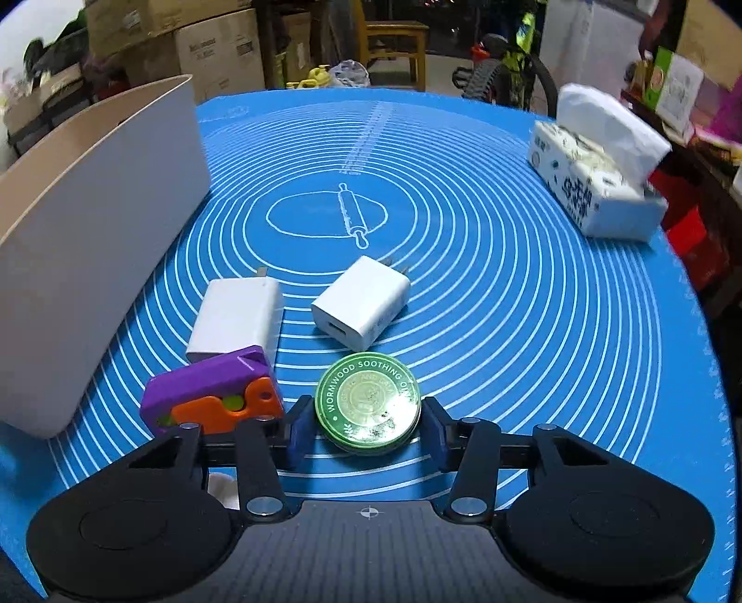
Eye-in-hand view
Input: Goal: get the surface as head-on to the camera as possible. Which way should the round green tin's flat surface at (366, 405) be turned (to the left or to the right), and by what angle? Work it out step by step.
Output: Normal (right, down, forward): [-0.05, -0.57, -0.82]
Result: turn it 3° to the right
